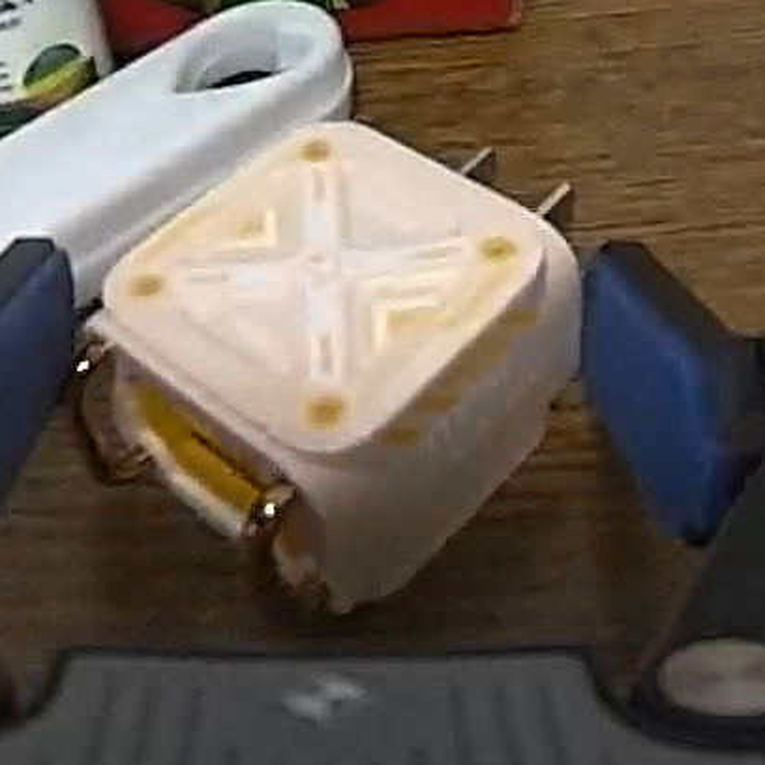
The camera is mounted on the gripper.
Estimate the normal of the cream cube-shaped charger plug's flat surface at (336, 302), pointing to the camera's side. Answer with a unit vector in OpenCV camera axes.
[-0.05, -0.59, -0.81]
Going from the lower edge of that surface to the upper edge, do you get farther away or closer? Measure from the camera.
Farther away
